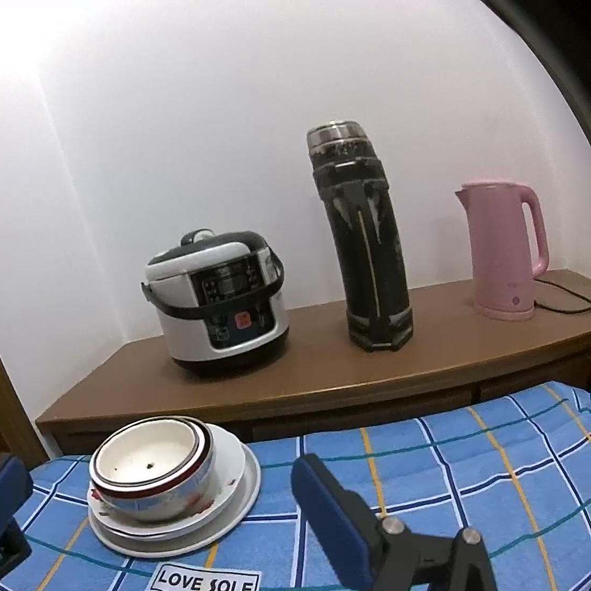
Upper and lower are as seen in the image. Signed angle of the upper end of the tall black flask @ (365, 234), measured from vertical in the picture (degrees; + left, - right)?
14
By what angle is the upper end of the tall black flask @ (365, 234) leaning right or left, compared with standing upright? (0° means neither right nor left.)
2 degrees left
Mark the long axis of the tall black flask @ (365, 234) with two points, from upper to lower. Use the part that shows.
(328, 123) and (383, 350)
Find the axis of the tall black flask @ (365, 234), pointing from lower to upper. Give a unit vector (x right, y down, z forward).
(-0.20, -0.96, -0.18)
